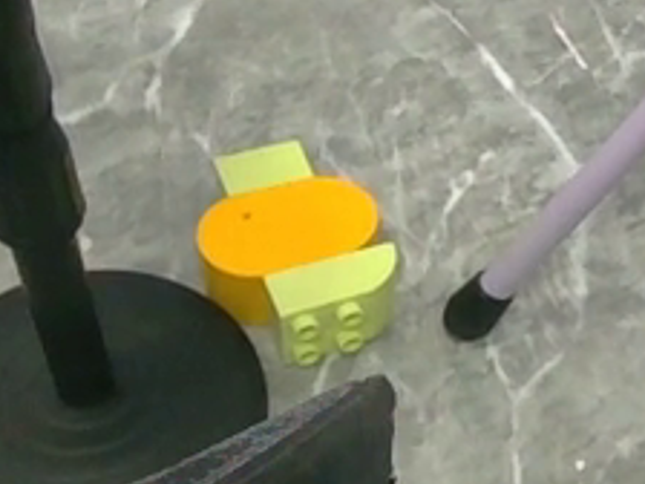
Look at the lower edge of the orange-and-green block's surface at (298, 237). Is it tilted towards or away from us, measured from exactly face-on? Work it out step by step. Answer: Normal (right, down, forward): (-0.03, -0.60, -0.80)
Result: Towards
